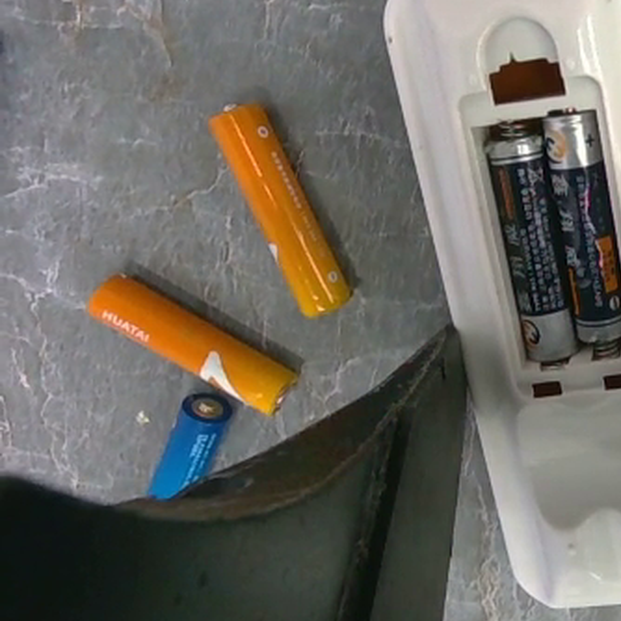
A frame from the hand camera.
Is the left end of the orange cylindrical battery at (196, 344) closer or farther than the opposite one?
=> farther
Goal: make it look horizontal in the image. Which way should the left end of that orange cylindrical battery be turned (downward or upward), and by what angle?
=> turn it 31° down
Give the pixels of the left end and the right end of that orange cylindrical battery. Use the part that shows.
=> (99, 287) and (284, 396)
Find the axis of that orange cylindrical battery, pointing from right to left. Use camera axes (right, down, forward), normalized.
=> x=-0.82, y=-0.54, z=0.18
